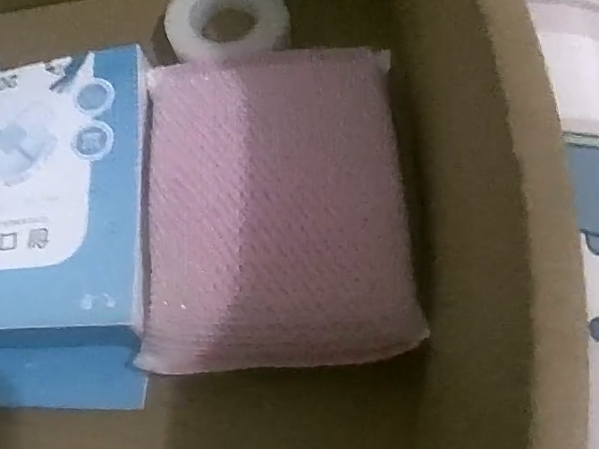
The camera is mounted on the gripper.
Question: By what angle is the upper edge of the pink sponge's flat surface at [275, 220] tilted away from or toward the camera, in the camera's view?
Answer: 26 degrees away

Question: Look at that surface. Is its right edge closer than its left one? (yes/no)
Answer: Yes

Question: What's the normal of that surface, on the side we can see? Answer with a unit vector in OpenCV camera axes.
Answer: [-0.13, -0.44, -0.89]

